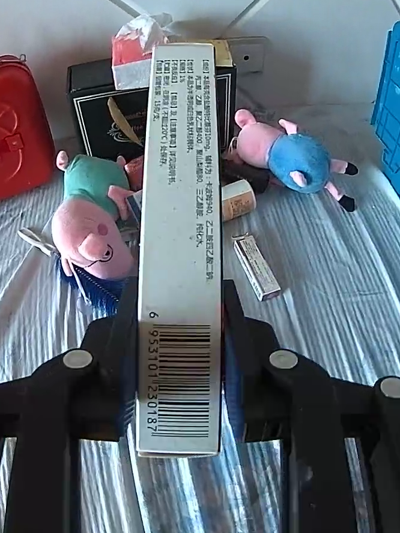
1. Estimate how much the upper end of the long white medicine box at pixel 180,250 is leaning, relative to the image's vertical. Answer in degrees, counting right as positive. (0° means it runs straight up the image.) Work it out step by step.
Ends: upper 182,43; lower 176,456
Result: 1
